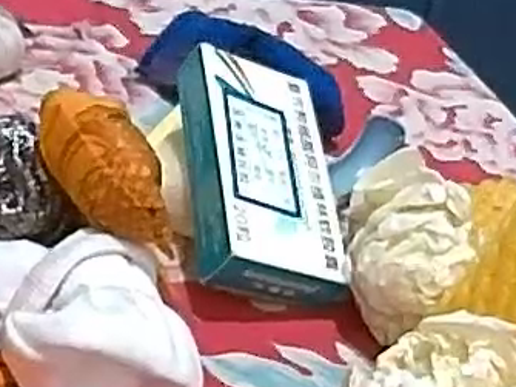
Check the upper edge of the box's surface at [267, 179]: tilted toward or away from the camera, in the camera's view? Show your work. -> Normal (right, down, forward): x=0.57, y=-0.53, z=-0.63
Result: away
